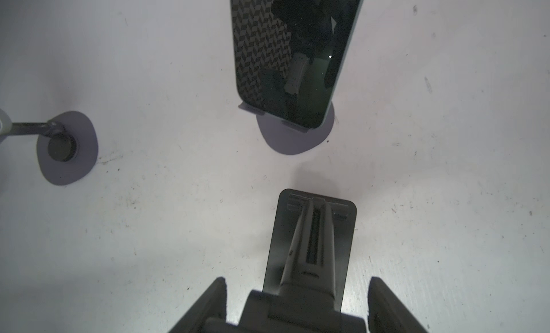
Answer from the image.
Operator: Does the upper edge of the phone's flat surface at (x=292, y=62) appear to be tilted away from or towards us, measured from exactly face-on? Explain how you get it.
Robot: Normal (right, down, forward): (-0.34, 0.68, -0.65)
Result: Towards us
